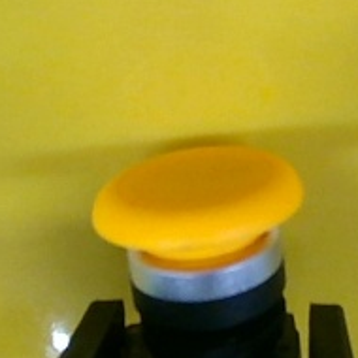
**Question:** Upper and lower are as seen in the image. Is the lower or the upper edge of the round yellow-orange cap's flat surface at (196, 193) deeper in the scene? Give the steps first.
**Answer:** Normal (right, down, forward): (-0.15, -0.87, -0.47)
Result: The upper edge.

